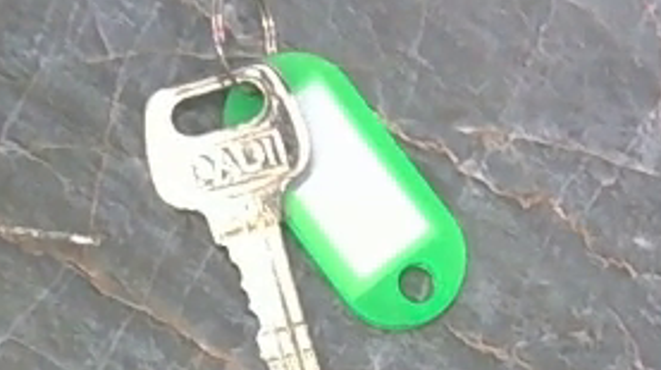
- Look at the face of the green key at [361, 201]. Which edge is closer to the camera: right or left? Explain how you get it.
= Normal (right, down, forward): x=0.20, y=-0.31, z=-0.93
Result: The left edge
